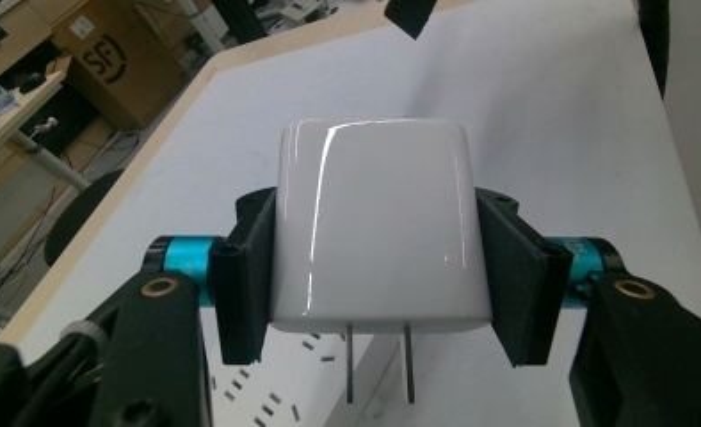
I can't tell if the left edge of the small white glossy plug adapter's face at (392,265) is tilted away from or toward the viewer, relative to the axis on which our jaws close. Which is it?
away from the viewer
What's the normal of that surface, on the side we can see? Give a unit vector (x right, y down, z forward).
x=-0.16, y=-0.20, z=-0.97
